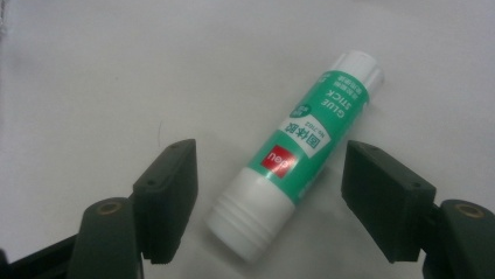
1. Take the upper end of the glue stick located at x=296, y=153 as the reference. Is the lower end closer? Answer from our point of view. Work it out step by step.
Ends: lower x=225, y=243; upper x=371, y=56
Axis, upper to lower (right, down, forward): [-0.63, 0.73, -0.25]
Result: Yes
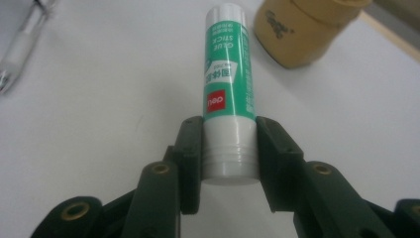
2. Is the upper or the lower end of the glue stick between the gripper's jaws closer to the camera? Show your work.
Ends: upper x=224, y=3; lower x=232, y=184
Axis, lower to upper (right, down, forward): [0.00, -0.91, 0.41]
Result: Lower
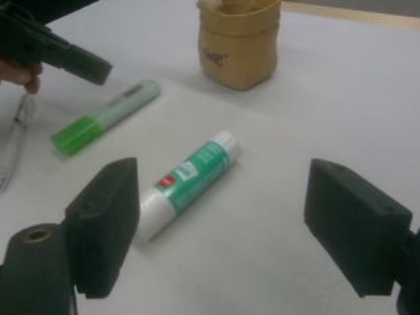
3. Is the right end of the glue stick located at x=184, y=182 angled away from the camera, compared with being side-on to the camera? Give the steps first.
Ends: right x=233, y=137; left x=134, y=229
Axis, left to right (right, down, forward): [0.65, -0.59, 0.48]
Result: Yes
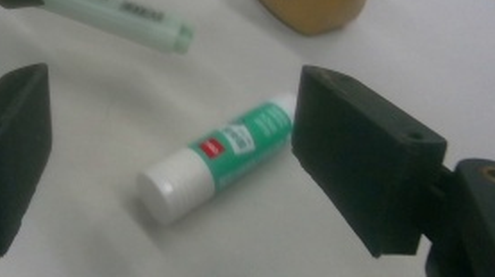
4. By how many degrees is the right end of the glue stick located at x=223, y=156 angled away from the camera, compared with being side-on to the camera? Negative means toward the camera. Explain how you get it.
Ends: right x=299, y=103; left x=147, y=208
Axis, left to right (right, down, forward): [0.67, -0.48, 0.57]
Result: 32
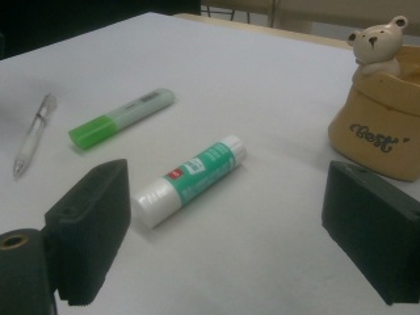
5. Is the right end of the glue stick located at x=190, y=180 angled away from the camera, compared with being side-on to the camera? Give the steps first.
Ends: right x=242, y=144; left x=136, y=217
Axis, left to right (right, down, forward): [0.72, -0.48, 0.50]
Result: Yes
